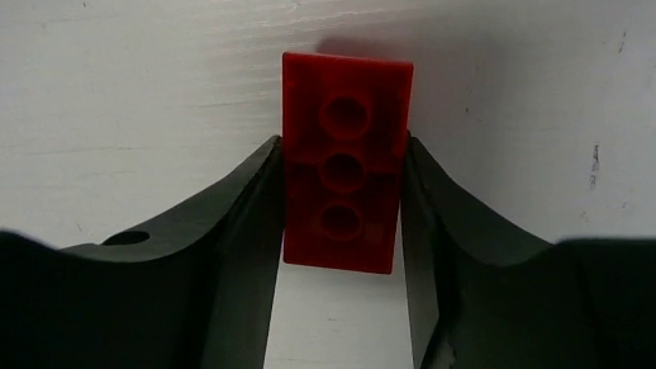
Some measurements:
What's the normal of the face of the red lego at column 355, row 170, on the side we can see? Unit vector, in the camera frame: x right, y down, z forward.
[-0.13, 0.50, -0.86]
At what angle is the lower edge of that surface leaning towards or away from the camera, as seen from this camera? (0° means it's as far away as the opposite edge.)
Away by 28°.
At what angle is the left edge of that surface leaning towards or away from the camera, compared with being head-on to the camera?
Away by 5°.
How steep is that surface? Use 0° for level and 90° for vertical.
4°.
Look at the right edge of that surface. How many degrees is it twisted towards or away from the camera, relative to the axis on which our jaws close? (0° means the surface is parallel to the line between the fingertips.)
Towards by 3°.
